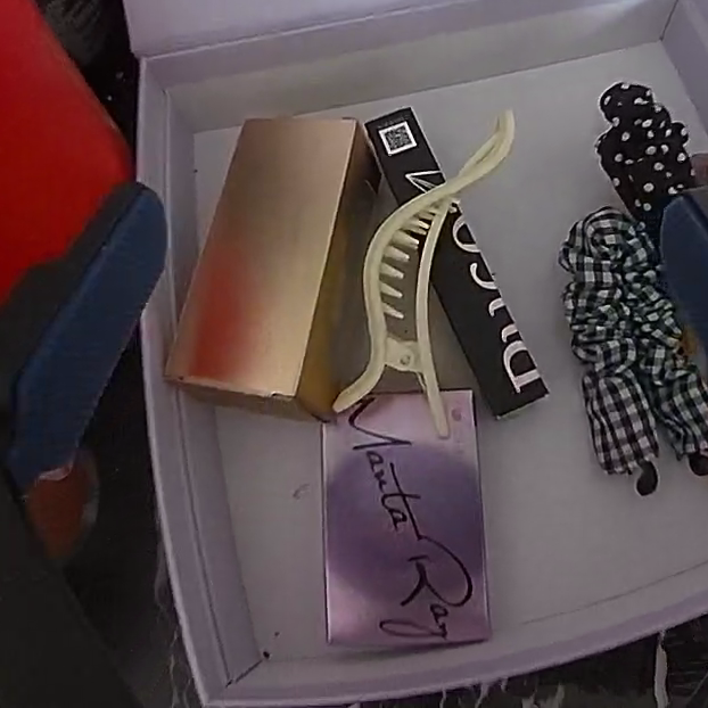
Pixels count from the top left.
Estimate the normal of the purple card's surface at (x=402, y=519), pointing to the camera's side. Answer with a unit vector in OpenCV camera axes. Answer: (-0.11, -0.19, -0.98)
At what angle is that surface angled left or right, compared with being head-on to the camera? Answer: left by 3 degrees
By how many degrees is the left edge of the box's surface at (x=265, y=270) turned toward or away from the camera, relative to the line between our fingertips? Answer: away from the camera by 10 degrees
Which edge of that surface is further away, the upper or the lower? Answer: the upper edge
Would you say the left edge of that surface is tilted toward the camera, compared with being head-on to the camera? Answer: no
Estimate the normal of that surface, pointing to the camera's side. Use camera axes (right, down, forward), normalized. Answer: (-0.21, -0.31, -0.93)
